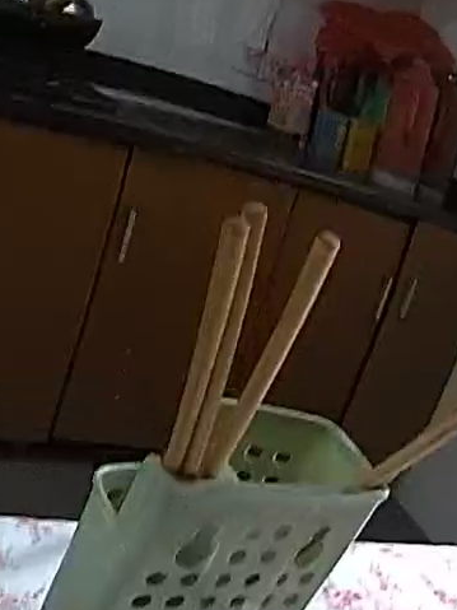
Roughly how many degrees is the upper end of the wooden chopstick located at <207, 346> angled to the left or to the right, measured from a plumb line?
To the left by 5 degrees.

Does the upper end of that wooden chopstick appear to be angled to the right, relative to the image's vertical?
Yep.

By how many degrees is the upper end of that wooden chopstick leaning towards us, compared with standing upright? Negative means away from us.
28

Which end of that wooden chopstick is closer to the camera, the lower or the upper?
The upper end.

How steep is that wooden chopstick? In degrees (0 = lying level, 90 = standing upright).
62 degrees.

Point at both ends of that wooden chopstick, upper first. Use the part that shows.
<237, 216> and <169, 473>

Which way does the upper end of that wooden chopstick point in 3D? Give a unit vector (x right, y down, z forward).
[0.20, -0.70, -0.68]

